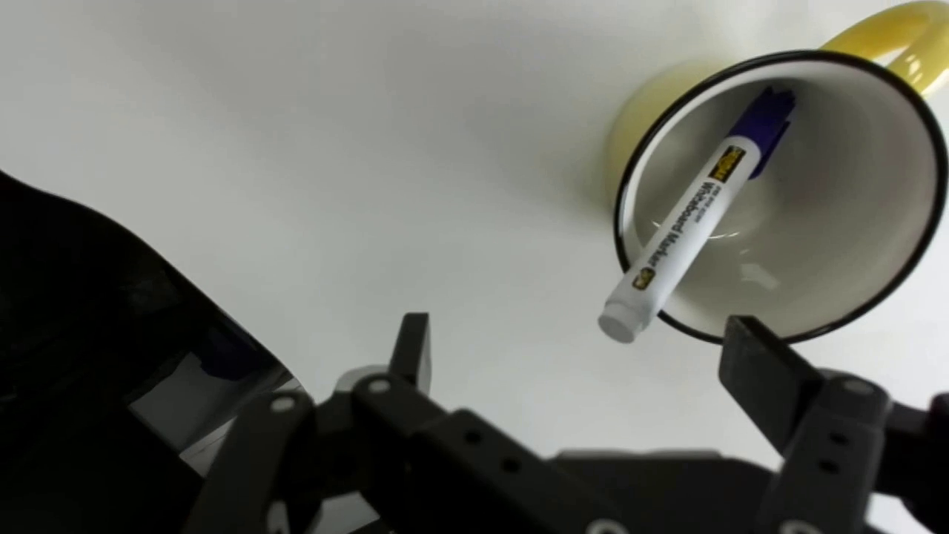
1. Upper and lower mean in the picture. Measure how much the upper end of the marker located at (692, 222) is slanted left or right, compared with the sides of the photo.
Right by 35 degrees
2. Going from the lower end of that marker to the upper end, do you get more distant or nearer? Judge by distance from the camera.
More distant
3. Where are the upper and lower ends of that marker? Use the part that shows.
(786, 89) and (610, 337)
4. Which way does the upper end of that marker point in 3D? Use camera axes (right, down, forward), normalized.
(0.62, -0.68, 0.40)
